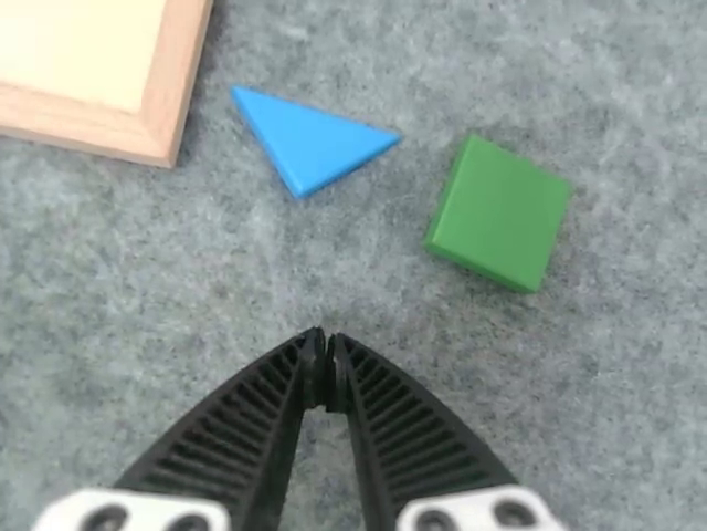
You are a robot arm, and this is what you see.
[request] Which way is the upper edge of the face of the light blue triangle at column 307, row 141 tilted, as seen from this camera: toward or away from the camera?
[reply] away from the camera
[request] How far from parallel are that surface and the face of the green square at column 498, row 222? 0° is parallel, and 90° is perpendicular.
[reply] 2 deg
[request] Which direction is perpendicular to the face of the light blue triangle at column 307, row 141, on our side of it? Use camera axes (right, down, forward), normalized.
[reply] x=0.21, y=-0.13, z=-0.97
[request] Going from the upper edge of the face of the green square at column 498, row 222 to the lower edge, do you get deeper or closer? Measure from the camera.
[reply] closer
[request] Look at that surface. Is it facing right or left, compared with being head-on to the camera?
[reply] right
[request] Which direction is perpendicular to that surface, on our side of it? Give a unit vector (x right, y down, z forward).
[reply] x=0.18, y=-0.11, z=-0.98
